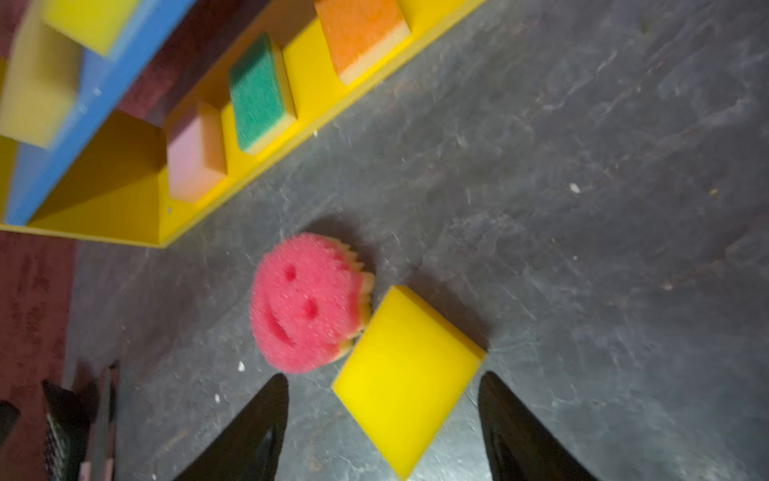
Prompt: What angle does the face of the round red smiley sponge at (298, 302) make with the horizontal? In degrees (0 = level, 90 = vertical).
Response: 2 degrees

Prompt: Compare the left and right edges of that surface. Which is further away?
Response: left

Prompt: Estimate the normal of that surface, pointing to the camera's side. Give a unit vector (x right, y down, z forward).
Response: [-0.45, -0.12, -0.88]

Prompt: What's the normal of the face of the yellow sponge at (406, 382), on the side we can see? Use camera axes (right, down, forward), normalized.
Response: [-0.51, -0.19, -0.84]

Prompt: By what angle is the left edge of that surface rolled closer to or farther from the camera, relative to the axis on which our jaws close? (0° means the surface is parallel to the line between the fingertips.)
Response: farther by 32 degrees

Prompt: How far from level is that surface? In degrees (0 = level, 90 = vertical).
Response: 4 degrees

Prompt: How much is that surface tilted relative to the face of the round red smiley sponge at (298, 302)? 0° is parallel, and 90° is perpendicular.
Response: 6 degrees

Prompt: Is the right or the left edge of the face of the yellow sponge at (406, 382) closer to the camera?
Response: right

